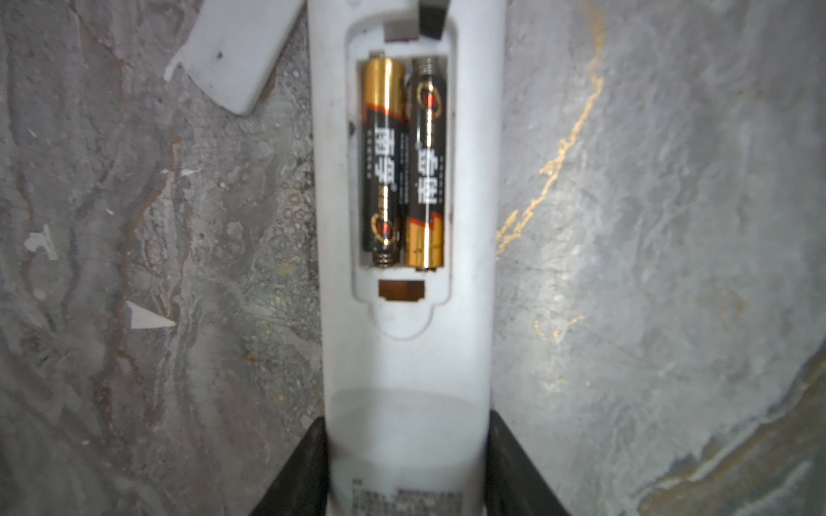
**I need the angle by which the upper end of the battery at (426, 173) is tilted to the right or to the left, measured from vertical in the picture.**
1 degree right

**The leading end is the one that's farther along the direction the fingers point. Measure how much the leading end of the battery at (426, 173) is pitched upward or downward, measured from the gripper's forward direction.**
71 degrees up

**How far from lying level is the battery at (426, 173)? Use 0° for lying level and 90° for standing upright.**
1 degree

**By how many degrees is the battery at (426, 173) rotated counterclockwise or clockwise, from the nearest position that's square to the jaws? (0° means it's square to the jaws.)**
1 degree CW

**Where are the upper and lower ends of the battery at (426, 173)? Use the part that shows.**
(428, 57) and (424, 269)

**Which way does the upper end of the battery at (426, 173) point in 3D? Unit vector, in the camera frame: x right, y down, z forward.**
[0.02, -0.99, -0.10]

